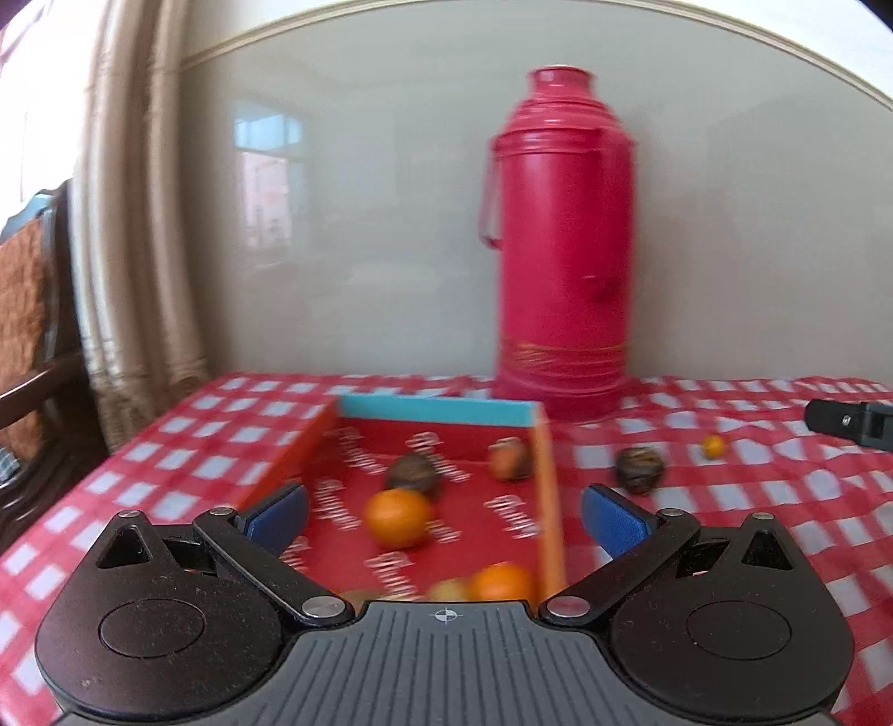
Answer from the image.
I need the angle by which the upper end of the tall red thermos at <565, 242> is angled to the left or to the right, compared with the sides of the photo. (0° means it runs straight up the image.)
Left by 1°.
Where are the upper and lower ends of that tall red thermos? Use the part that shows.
<555, 66> and <559, 421>
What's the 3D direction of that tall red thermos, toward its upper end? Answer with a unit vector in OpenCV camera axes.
[-0.05, -0.94, -0.33]
